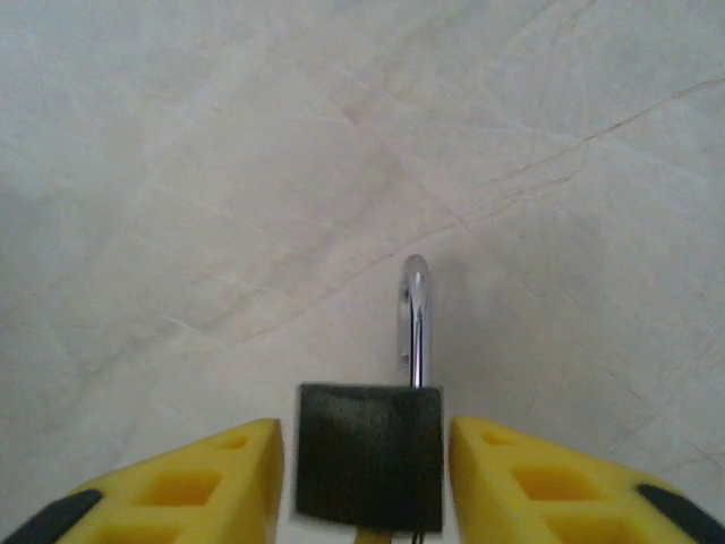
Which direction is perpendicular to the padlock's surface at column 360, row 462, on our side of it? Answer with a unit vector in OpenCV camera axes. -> [-0.24, -0.19, -0.95]
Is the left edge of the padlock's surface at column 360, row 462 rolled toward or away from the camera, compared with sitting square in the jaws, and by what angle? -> 14° away
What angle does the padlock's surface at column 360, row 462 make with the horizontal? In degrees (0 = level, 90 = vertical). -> 15°
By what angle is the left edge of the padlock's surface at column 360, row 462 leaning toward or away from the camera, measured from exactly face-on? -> 14° away
